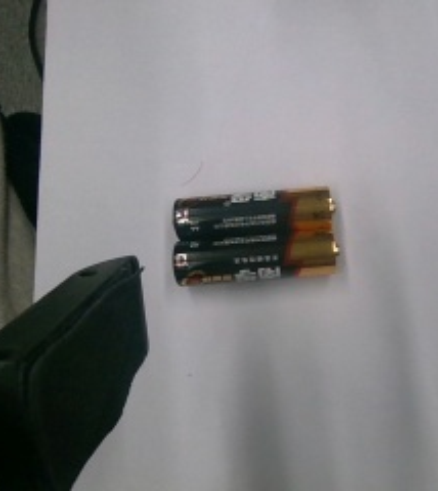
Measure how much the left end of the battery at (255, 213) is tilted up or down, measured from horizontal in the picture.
5° down
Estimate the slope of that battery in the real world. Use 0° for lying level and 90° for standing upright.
1°
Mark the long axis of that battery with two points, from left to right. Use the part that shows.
(173, 220) and (334, 206)
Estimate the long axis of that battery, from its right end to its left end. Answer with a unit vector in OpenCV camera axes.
(-0.98, 0.08, 0.19)
